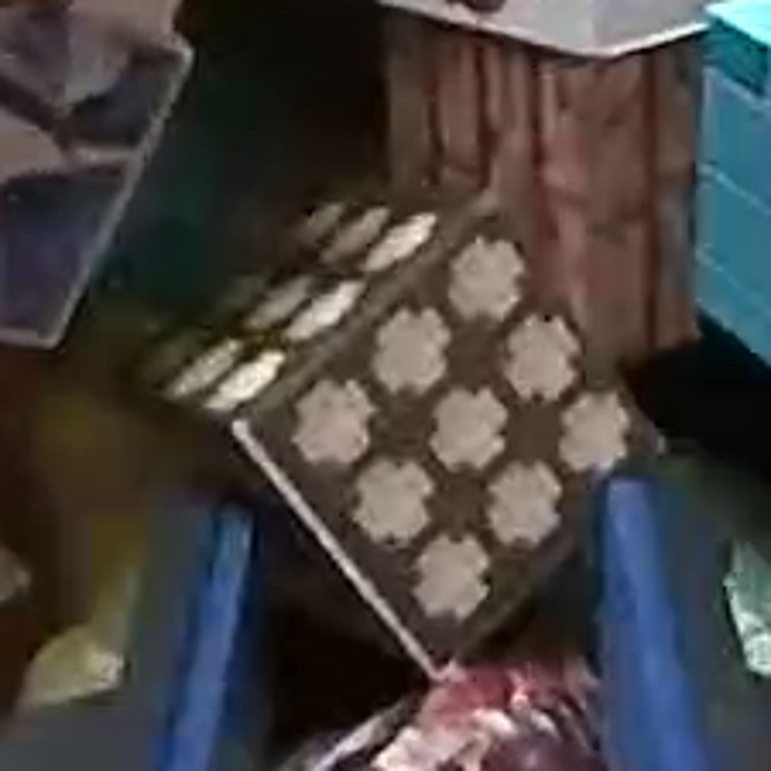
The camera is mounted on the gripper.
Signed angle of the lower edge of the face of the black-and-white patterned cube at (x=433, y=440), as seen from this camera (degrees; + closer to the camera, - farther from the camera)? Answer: -5
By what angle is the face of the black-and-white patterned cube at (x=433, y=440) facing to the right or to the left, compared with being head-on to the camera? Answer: 18 deg to the right
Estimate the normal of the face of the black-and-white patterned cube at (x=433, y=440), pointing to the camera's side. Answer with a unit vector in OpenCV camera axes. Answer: [0.28, 0.06, -0.96]
